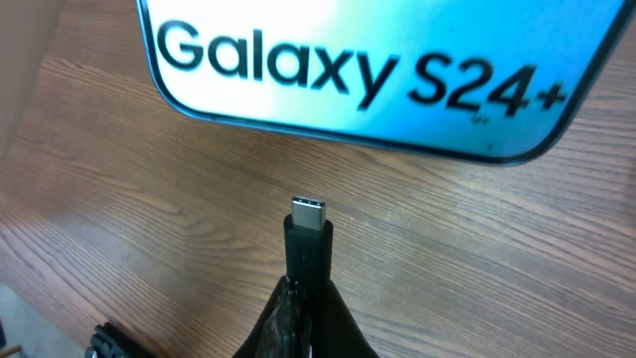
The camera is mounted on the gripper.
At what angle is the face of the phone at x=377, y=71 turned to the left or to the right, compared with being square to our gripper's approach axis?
Left by 8°.
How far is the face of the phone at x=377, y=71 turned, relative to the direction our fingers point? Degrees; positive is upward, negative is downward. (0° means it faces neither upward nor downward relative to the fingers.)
-6
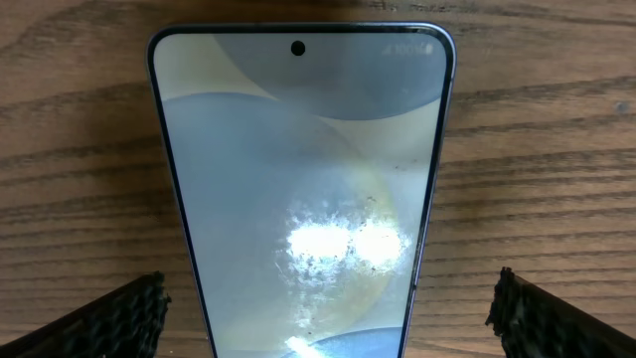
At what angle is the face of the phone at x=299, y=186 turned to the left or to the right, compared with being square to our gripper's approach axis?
Left by 1°.
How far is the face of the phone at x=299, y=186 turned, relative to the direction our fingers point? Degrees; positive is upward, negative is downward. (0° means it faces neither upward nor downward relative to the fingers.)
0
